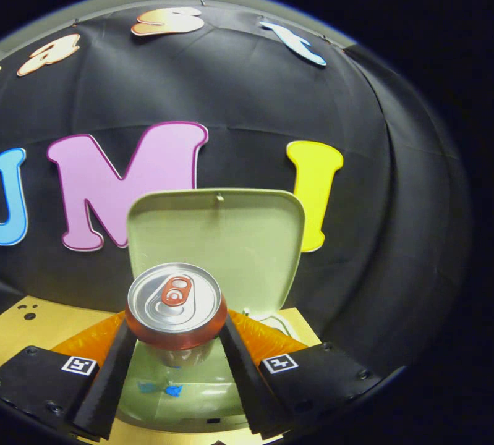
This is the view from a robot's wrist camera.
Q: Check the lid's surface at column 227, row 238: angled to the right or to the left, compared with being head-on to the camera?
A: To the right.
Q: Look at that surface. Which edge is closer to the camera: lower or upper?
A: The upper edge.
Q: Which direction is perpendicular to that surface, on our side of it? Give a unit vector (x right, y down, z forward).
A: (0.25, 0.24, -0.94)
